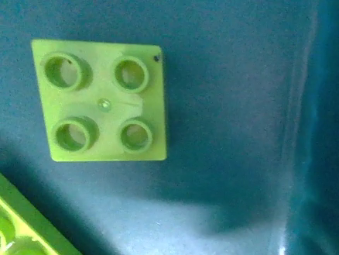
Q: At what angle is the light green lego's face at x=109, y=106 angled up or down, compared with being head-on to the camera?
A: 6 deg down
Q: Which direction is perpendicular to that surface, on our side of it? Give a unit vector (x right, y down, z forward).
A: (-0.06, 0.16, -0.99)
